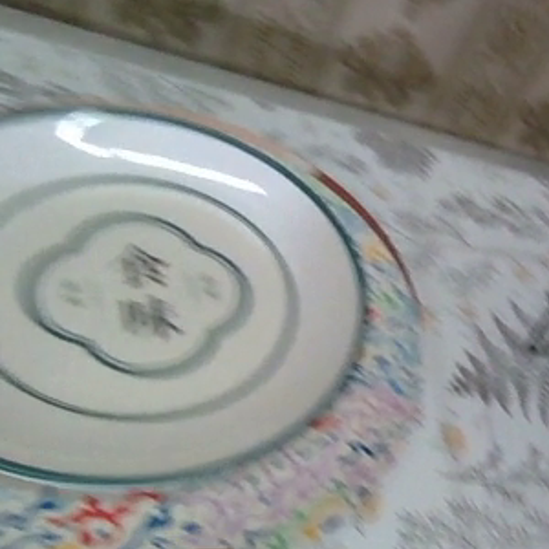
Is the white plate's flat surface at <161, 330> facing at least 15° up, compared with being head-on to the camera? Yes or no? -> yes
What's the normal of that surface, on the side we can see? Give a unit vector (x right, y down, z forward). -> (0.21, -0.52, -0.83)
